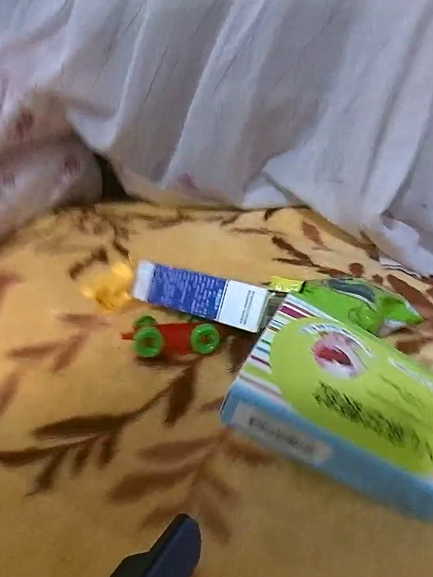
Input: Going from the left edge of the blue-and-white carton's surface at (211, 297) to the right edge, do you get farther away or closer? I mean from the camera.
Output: Closer.
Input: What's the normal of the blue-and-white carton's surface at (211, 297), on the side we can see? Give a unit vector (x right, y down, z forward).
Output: x=-0.47, y=-0.10, z=-0.88
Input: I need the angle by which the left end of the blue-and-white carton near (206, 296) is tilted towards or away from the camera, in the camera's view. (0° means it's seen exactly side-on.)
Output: Away by 31°.
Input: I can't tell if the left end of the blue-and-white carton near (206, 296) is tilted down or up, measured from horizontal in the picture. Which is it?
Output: Up.
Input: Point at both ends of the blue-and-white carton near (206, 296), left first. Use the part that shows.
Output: (132, 279) and (280, 316)
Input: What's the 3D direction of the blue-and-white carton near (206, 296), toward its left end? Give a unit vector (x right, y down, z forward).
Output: x=-0.85, y=-0.23, z=0.48
